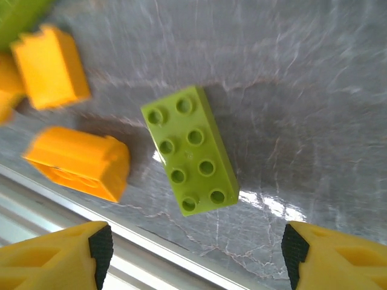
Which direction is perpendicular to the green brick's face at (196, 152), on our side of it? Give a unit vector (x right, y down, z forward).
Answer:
x=-0.25, y=0.15, z=-0.96
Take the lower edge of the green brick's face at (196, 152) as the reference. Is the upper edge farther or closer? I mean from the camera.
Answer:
closer
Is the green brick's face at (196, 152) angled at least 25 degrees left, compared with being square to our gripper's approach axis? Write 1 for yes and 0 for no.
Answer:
0
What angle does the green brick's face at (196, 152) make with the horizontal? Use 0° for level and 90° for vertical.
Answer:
3 degrees
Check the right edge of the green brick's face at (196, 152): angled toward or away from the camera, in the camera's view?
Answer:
toward the camera
